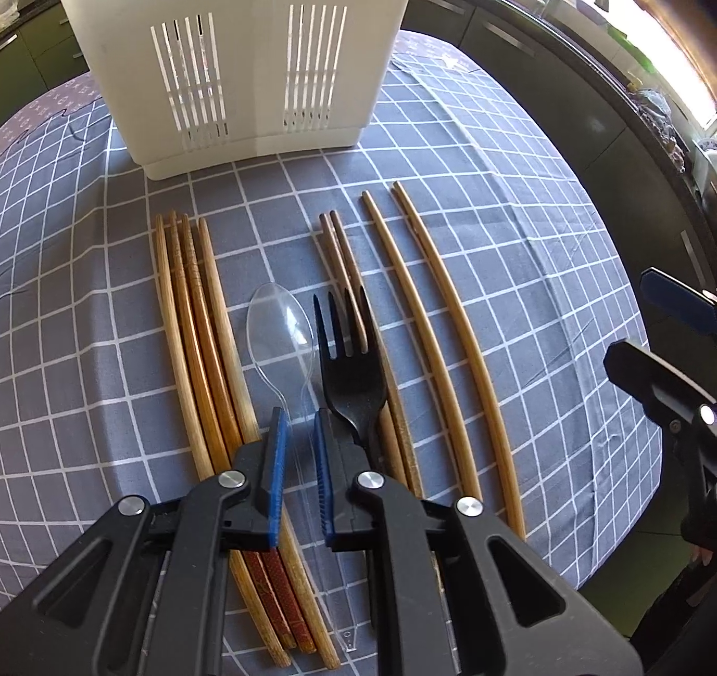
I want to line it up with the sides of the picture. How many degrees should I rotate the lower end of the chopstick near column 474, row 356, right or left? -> turn it 19° left
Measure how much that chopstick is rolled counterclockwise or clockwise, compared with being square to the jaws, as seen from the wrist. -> 19° counterclockwise
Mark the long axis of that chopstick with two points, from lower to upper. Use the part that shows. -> column 517, row 541 and column 393, row 182
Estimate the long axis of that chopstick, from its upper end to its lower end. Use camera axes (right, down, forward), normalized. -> [0.33, 0.93, -0.17]
